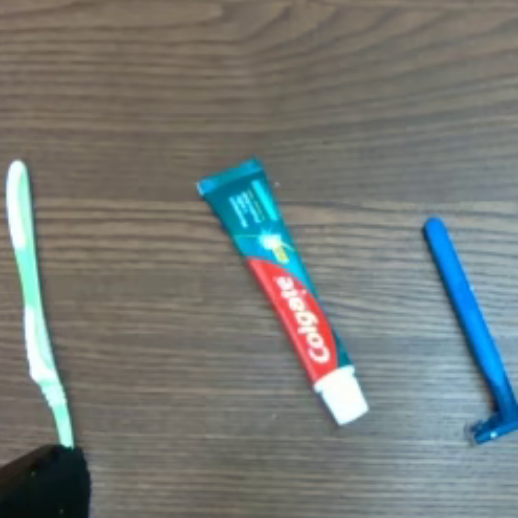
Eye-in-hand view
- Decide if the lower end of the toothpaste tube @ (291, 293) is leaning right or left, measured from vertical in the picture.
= Right.
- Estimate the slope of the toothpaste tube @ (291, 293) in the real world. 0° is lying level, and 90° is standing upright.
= 5 degrees.
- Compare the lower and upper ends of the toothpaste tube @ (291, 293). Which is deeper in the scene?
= The upper end.
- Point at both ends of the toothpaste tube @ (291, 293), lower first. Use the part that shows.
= (356, 417) and (225, 169)
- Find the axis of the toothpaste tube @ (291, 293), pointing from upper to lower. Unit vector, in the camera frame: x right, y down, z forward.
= x=0.42, y=0.82, z=-0.39
